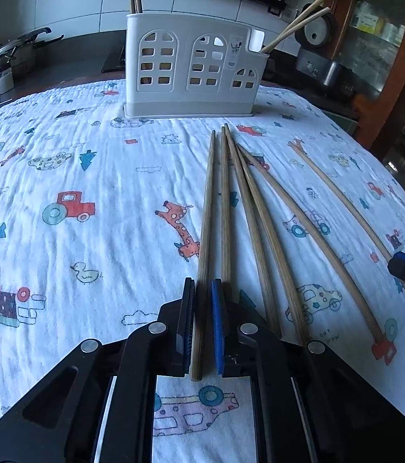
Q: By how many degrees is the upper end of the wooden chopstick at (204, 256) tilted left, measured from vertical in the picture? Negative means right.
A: -4
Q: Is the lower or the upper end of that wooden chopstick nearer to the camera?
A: the lower end
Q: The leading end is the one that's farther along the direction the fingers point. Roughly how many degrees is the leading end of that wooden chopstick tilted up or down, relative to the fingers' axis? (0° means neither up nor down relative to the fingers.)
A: up by 38 degrees
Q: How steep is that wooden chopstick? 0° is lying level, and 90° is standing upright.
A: 1 degree
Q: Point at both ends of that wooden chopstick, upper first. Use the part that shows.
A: (212, 130) and (195, 381)
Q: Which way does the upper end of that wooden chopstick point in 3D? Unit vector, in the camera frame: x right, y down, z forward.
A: x=0.07, y=-0.80, z=0.60
